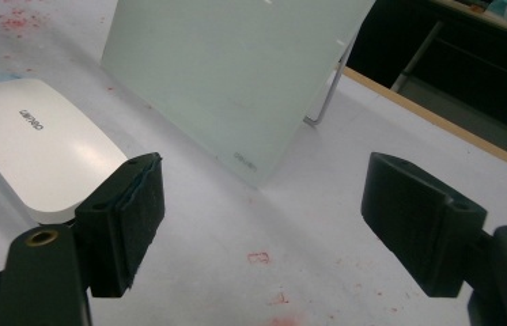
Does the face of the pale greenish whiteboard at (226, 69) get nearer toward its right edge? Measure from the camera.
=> yes
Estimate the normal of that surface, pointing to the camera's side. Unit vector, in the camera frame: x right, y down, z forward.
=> x=-0.46, y=0.14, z=-0.88
